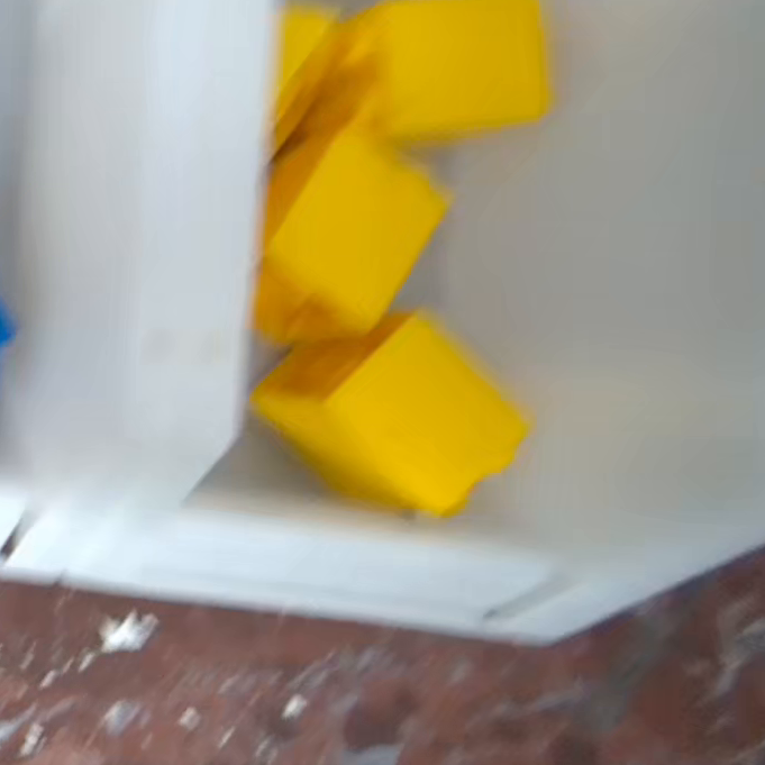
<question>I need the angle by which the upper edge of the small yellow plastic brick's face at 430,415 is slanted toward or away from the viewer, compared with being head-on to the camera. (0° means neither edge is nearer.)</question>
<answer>toward by 4°</answer>
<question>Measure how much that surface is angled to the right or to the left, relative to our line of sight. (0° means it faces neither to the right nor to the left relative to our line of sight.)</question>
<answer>right by 39°</answer>
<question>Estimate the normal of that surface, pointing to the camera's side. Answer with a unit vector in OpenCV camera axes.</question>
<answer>[0.60, 0.03, -0.80]</answer>
